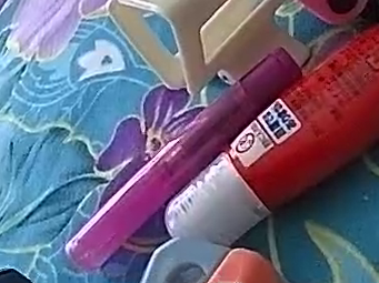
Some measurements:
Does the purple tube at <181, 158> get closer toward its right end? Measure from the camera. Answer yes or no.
Yes
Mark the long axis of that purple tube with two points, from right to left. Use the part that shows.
<294, 57> and <76, 265>
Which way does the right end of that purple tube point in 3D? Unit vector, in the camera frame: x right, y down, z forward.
(0.74, -0.66, -0.12)
